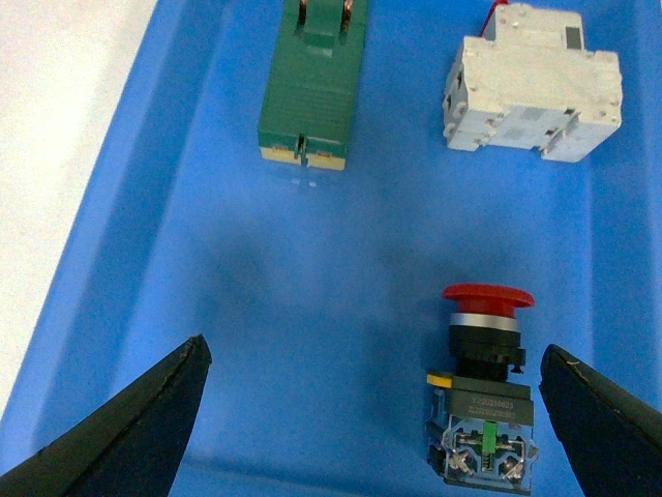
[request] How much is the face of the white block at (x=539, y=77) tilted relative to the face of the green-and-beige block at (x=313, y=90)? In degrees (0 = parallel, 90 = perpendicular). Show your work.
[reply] Normal (right, down, forward): [0.03, -0.29, -0.96]
Other normal: [0.04, -0.28, -0.96]
Result: 1°.
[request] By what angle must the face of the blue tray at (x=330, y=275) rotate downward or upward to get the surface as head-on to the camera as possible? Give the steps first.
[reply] Normal (right, down, forward): [0.03, -0.29, -0.96]
Result: Turn it 13° down.
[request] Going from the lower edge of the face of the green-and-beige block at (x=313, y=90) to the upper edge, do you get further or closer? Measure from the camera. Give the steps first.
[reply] Normal (right, down, forward): [0.04, -0.28, -0.96]
Result: Further.
